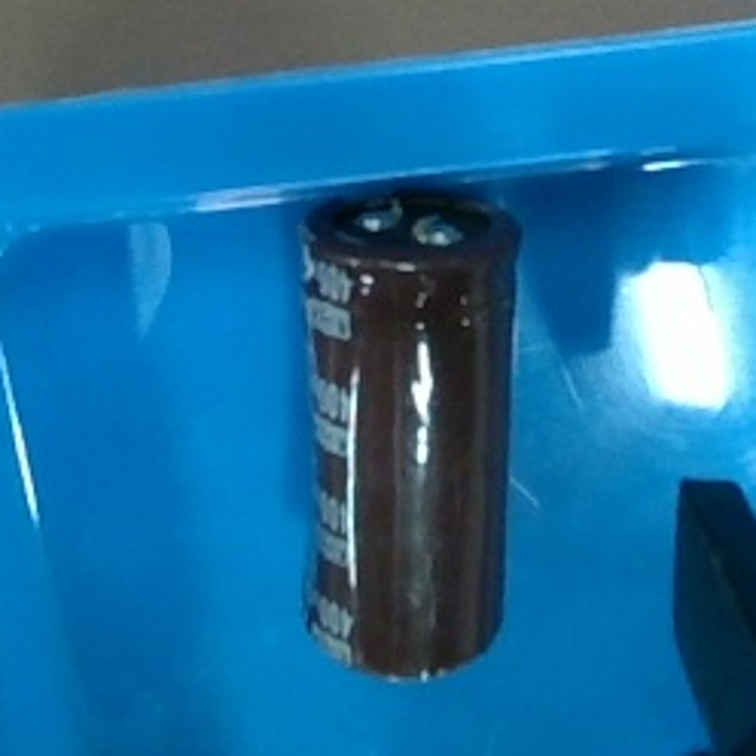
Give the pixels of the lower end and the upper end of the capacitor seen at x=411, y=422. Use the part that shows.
x=420, y=678 and x=403, y=190
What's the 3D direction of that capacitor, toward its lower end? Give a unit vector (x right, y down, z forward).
(0.04, 0.89, 0.45)
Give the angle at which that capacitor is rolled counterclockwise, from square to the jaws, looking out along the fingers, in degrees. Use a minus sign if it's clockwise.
1
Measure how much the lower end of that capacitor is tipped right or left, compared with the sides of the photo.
right by 2 degrees
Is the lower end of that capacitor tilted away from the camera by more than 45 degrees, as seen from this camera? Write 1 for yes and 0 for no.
0
